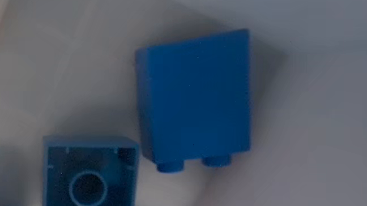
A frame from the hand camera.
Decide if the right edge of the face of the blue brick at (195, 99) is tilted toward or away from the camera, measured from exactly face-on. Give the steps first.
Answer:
Normal (right, down, forward): [0.37, 0.02, -0.93]
Result: Away from the camera.
